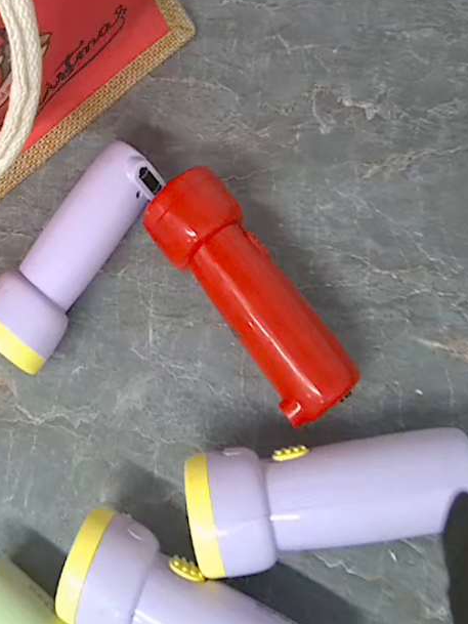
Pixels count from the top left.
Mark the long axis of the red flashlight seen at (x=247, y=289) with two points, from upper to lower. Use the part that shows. (x=164, y=185) and (x=338, y=403)
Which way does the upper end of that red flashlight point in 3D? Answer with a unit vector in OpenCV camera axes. x=-0.64, y=-0.76, z=0.13
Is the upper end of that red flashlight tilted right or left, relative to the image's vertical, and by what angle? left by 39°
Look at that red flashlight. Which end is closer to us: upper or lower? lower
